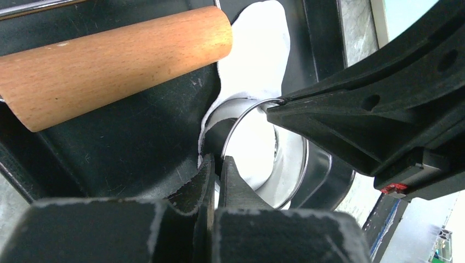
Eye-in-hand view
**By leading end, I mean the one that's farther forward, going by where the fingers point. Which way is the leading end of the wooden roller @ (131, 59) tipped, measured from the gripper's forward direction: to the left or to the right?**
Right

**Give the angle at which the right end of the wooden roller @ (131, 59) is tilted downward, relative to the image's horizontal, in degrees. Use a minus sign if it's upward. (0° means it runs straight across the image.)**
-18

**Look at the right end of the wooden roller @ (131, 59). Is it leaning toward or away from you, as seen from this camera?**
Away

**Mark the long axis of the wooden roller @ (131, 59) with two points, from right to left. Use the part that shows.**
(230, 27) and (4, 101)

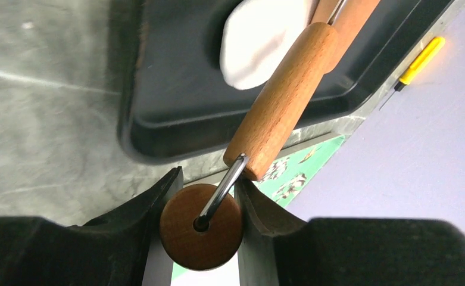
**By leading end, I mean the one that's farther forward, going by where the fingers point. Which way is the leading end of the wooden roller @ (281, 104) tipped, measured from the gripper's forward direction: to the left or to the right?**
Right

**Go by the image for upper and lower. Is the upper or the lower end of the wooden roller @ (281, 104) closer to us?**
Lower

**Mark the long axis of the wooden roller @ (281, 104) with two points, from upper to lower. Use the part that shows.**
(329, 25) and (239, 172)

